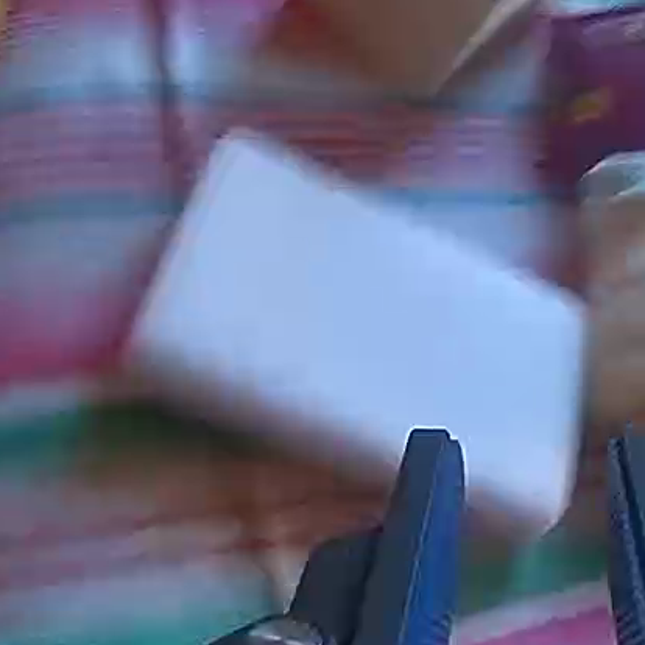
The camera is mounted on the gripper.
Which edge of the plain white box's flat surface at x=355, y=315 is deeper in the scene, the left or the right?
the right edge
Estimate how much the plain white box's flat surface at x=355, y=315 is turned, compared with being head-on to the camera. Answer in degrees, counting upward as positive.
26
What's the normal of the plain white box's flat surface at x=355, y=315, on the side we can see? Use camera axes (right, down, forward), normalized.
x=0.25, y=-0.42, z=-0.87
